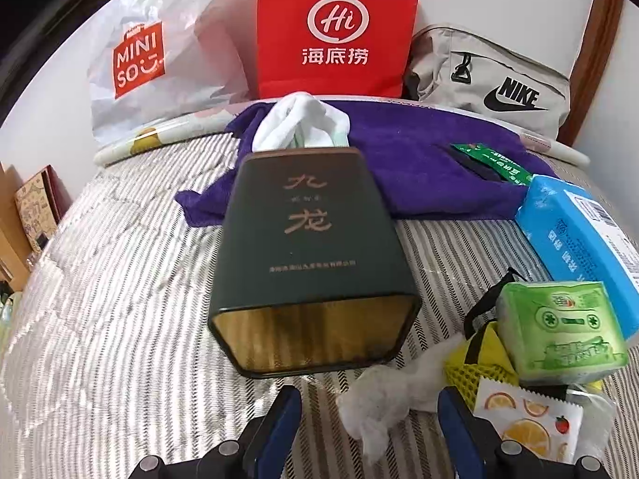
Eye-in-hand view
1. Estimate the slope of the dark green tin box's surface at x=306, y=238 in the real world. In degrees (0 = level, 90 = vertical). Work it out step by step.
Normal (right, down, forward): [-0.01, -0.73, -0.68]
Up: [-0.01, -0.73, -0.68]
Result: 0 deg
